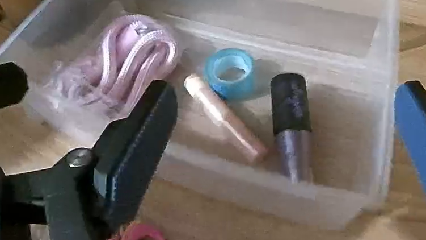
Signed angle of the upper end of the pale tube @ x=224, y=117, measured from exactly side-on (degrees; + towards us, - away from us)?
-30
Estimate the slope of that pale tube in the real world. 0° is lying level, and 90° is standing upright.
1°.
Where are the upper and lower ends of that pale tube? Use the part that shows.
x=188, y=75 and x=262, y=158
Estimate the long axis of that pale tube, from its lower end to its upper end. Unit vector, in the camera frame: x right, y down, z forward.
x=-0.56, y=-0.66, z=0.50
